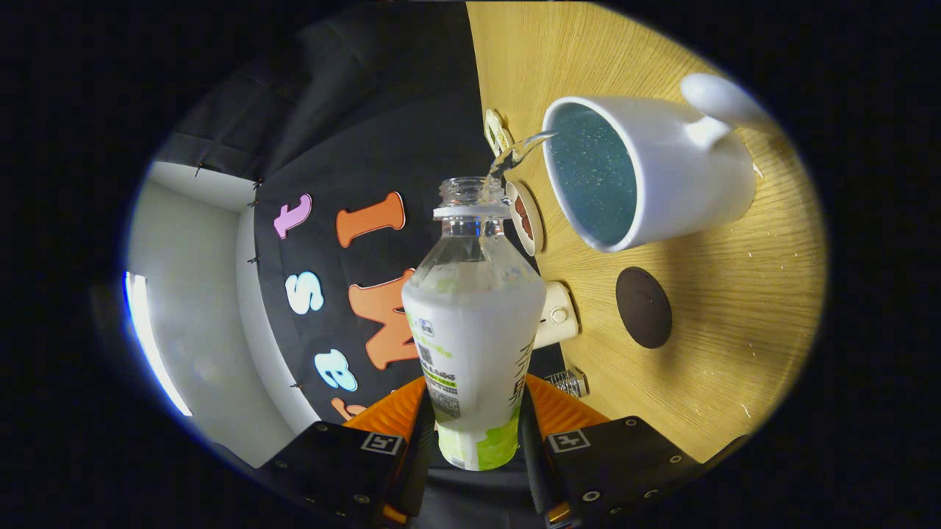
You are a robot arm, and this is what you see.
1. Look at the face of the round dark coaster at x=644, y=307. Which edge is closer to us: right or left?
the right edge
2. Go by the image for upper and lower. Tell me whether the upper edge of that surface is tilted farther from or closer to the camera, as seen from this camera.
closer to the camera
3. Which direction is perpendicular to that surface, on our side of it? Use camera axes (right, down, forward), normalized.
[-0.96, 0.28, 0.00]
